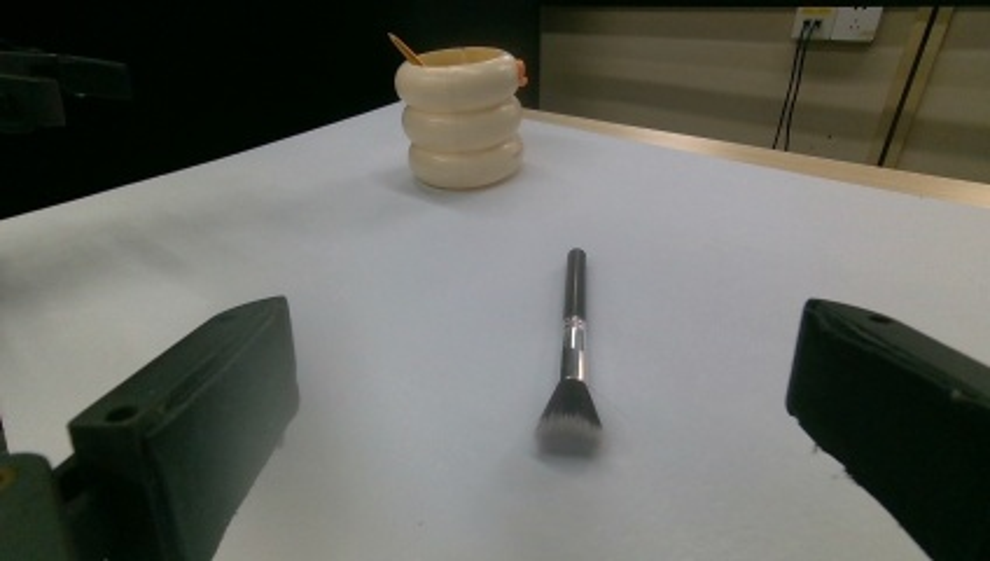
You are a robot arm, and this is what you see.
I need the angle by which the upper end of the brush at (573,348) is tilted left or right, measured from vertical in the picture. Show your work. Ends: upper (576,248); lower (570,453)
Result: 2° right
